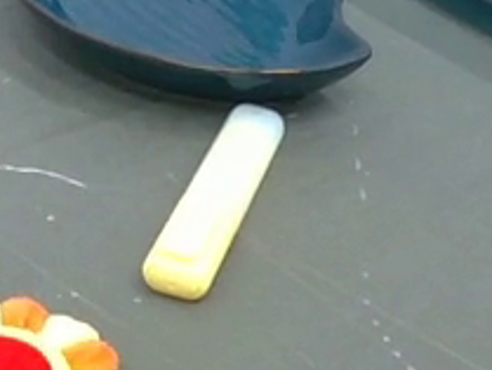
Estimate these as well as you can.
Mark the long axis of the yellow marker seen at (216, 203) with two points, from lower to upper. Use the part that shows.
(166, 295) and (268, 107)
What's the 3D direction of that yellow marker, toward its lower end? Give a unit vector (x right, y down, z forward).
[-0.28, 0.51, -0.81]
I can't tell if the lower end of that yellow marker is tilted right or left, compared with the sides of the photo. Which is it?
Left
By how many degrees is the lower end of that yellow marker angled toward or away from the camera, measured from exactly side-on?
Toward by 54 deg
